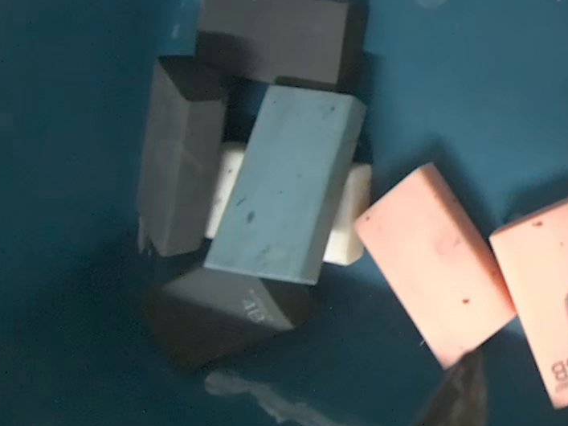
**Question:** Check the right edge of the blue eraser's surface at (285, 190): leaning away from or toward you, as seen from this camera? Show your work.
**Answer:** Normal (right, down, forward): (-0.52, -0.16, -0.84)
Result: Toward.

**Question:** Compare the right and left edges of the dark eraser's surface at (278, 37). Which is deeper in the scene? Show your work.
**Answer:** Normal (right, down, forward): (-0.59, 0.16, -0.79)
Result: Left.

